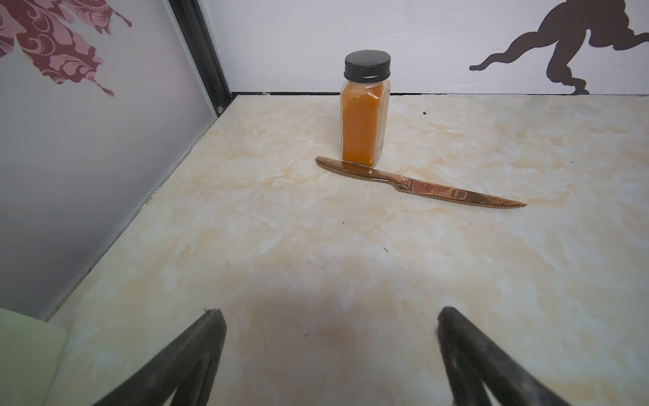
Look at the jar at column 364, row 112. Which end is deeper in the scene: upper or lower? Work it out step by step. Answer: Ends: upper column 368, row 50; lower column 361, row 167
Axis, lower to upper (right, down, forward): (-0.05, -0.73, -0.68)
Result: Lower
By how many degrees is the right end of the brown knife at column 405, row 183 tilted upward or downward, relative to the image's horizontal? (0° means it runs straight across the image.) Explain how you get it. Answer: Ends: right column 524, row 212; left column 315, row 161
Result: Down by 14°
